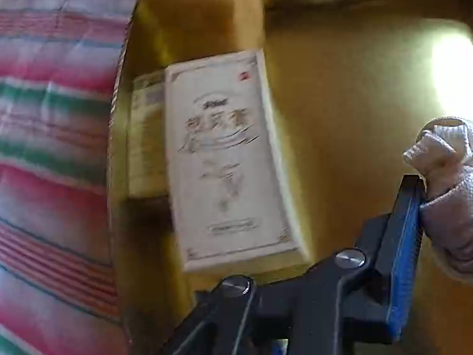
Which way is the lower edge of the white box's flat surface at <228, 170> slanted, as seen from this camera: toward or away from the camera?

Toward the camera.

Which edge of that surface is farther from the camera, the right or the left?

The left edge.

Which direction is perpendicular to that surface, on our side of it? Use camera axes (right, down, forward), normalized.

(-0.21, -0.31, -0.93)

